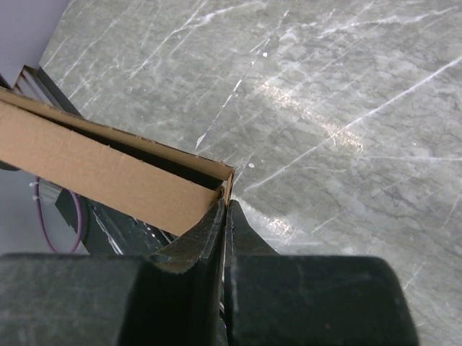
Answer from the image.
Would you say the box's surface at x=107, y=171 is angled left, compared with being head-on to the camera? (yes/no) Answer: Yes.
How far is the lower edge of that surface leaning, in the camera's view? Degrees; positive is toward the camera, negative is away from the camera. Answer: -6
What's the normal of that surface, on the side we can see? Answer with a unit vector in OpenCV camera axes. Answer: (-0.08, 0.10, -0.99)
